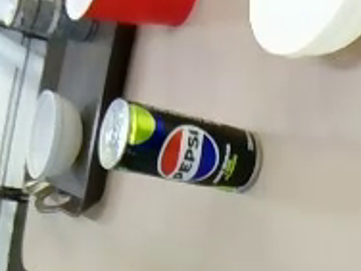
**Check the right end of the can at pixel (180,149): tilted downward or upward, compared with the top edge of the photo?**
Downward

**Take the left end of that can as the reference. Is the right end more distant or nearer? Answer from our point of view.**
More distant

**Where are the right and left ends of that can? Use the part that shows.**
(259,168) and (100,131)

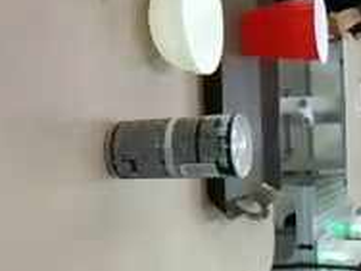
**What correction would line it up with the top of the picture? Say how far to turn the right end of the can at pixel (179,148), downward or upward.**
Turn it 5 deg downward

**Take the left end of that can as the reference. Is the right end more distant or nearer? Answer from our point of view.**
Nearer

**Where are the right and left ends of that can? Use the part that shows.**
(251,142) and (107,154)

